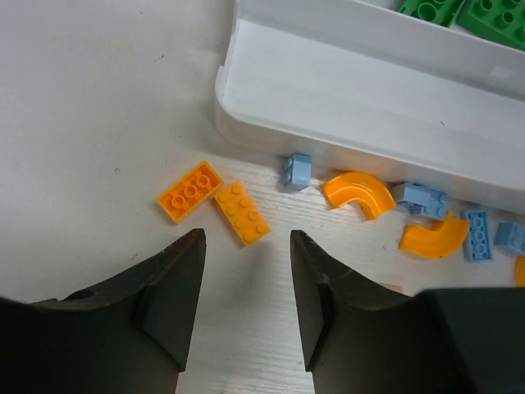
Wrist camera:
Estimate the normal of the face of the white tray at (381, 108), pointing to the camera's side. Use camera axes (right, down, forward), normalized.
(0.15, -0.12, -0.98)
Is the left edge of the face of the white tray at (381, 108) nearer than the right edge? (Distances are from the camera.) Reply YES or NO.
YES
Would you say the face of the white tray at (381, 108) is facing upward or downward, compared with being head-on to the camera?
upward
